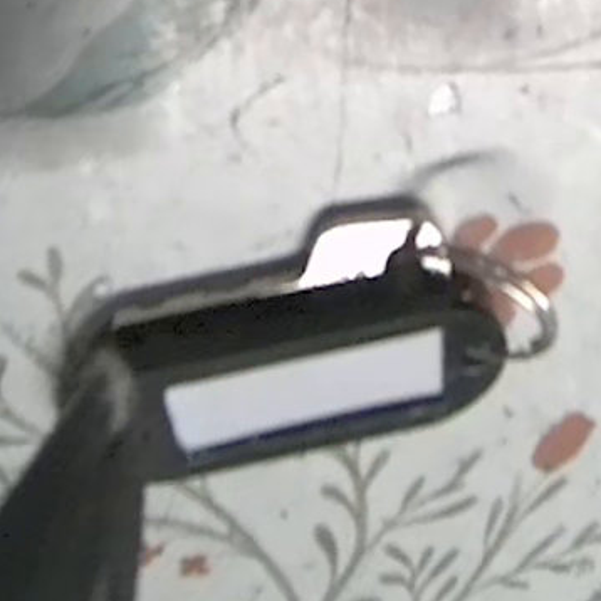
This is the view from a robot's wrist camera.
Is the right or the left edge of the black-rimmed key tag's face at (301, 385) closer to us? left
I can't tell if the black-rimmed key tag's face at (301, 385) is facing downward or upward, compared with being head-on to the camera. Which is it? down
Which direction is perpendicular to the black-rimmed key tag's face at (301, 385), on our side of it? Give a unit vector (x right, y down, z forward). [0.16, 0.75, -0.64]
